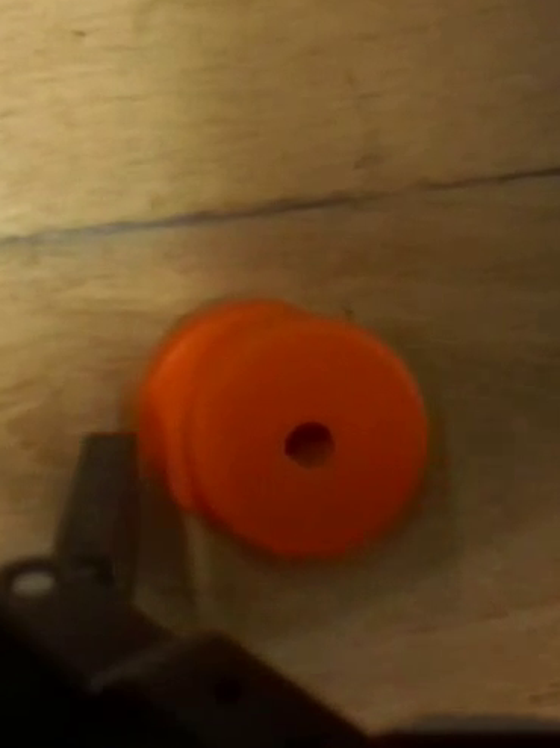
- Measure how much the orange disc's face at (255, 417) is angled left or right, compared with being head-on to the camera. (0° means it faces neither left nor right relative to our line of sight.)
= 9° right
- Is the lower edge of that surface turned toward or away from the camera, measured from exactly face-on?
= away from the camera
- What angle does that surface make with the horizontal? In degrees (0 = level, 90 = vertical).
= 5°
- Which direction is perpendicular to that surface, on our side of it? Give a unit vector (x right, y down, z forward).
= (0.17, 0.17, -0.97)
